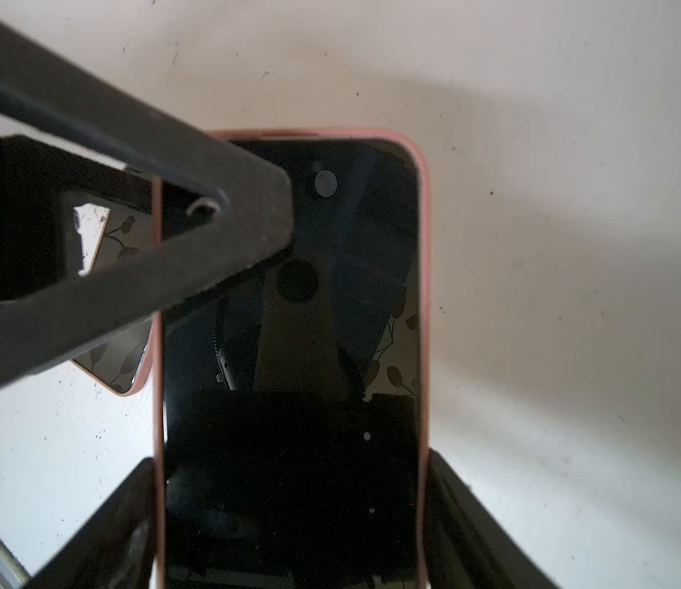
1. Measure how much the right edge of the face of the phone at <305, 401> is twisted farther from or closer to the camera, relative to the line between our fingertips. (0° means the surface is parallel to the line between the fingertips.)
2° closer to the camera
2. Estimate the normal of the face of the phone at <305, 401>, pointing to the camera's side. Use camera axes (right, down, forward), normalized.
(0.14, 0.02, -0.99)
